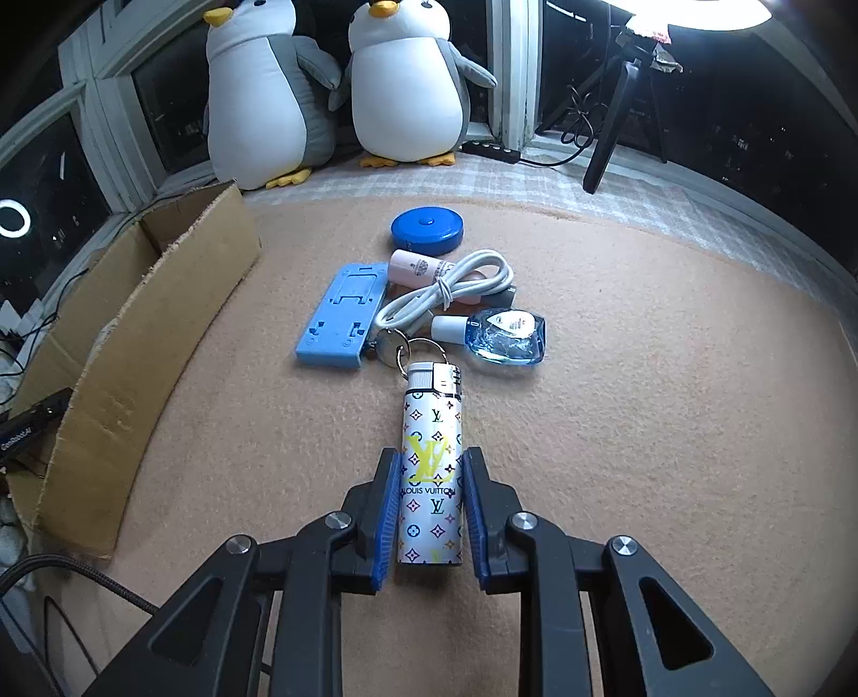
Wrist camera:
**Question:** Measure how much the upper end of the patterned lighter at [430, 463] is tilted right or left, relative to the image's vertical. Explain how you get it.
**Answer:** Ends: upper [430, 362]; lower [430, 564]
Result: 0°.

